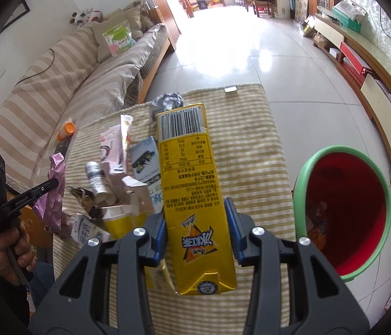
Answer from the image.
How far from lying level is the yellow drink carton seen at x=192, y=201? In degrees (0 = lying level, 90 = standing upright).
10°

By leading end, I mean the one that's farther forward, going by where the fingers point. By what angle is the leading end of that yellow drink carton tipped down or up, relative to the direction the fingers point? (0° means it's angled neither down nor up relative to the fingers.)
58° up

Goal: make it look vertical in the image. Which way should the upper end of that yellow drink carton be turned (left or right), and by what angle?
turn it 8° right

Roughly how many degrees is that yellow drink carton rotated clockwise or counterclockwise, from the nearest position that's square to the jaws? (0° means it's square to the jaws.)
9° counterclockwise

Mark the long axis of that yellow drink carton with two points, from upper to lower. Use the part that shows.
x=180, y=105 and x=206, y=295

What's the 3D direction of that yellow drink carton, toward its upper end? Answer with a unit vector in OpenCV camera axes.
[-0.13, -0.96, 0.26]

